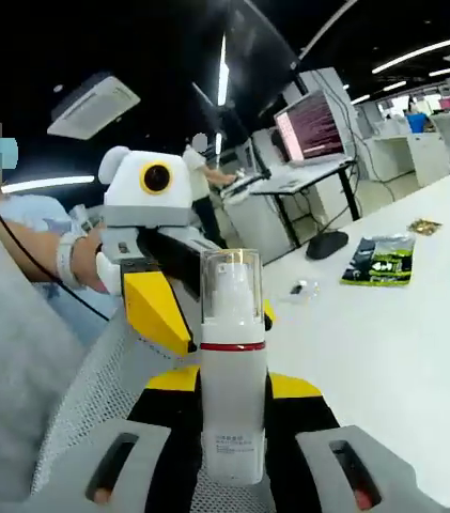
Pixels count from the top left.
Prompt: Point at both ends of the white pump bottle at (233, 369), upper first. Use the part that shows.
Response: (231, 249) and (235, 486)

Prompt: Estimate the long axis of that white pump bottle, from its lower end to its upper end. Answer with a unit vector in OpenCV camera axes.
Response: x=-0.01, y=-0.99, z=0.17

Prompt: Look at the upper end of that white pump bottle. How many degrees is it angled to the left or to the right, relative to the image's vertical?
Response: To the left by 1 degree.

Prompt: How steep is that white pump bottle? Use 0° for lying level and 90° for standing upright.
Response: 52 degrees.

